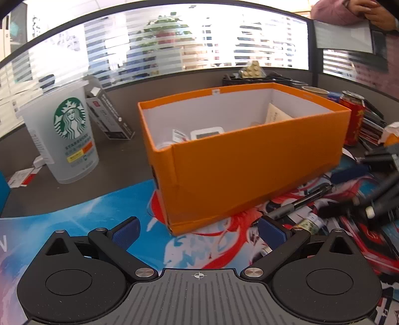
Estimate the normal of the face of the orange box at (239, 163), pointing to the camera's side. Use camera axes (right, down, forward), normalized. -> [0.33, 0.45, -0.83]
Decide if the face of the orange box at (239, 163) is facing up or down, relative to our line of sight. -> Down.
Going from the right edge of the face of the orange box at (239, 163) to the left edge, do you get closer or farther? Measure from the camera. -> Closer.
